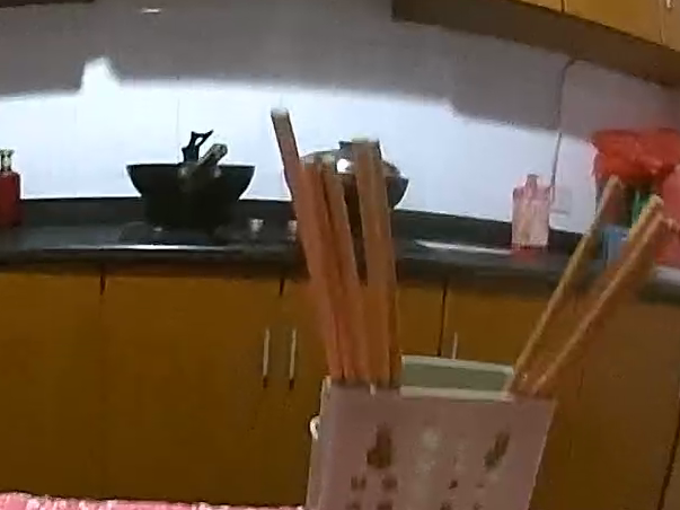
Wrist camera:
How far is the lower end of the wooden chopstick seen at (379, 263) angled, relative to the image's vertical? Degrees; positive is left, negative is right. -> -4
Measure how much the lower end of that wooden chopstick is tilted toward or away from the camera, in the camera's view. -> 28° away
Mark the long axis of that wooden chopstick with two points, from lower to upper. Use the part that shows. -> (386, 387) and (367, 139)
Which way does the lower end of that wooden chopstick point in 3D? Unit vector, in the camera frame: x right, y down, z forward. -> [0.09, 0.89, 0.45]
